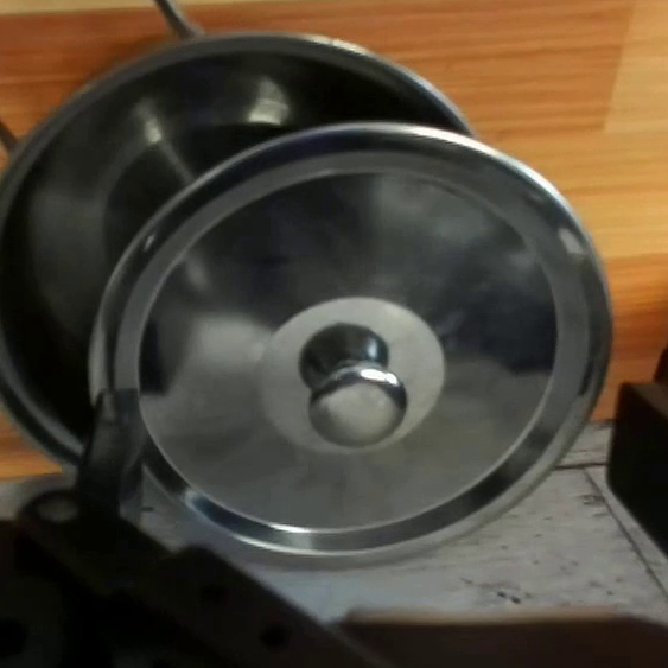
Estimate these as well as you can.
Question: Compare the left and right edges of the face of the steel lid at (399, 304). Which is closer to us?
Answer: The left edge.

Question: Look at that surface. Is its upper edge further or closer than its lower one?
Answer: Closer.

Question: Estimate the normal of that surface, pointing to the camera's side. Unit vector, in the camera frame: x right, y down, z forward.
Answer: [0.13, 0.47, -0.87]

